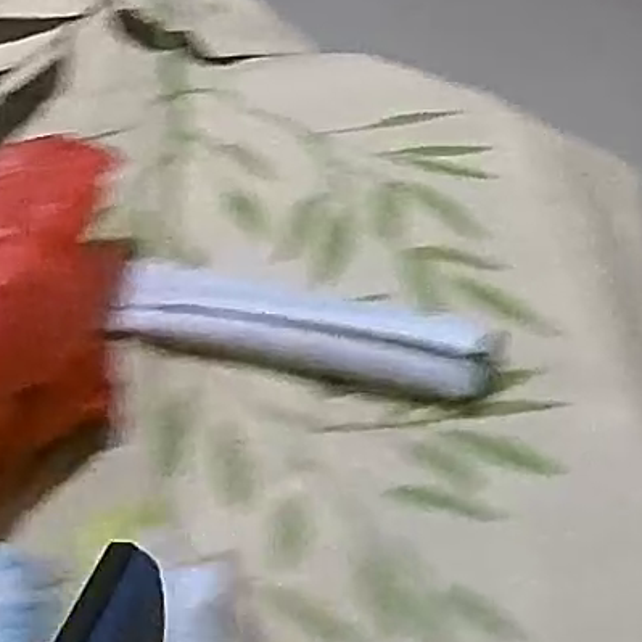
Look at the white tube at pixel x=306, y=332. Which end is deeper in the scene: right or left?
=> The left end.
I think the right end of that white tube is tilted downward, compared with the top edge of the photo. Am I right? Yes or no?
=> Yes.
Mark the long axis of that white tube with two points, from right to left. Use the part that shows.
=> x=497, y=373 and x=115, y=289
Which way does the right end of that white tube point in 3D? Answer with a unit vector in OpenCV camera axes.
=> (0.89, 0.19, -0.42)
